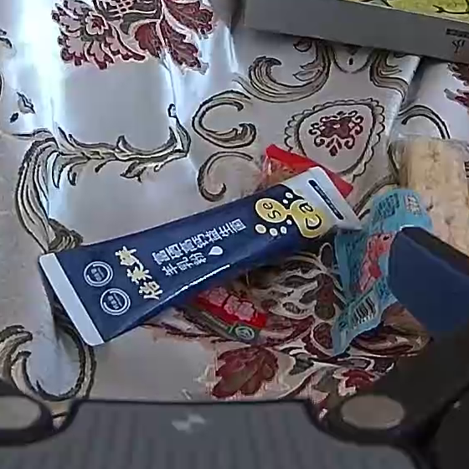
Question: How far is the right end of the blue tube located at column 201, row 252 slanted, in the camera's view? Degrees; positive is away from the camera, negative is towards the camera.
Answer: 33

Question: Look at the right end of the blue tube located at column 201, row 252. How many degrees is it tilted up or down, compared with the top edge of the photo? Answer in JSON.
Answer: {"direction": "up", "degrees": 22}

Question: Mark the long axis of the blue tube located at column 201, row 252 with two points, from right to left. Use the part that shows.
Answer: column 345, row 189 and column 56, row 308

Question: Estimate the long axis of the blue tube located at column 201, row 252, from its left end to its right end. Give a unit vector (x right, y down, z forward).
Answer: x=0.76, y=-0.32, z=0.57

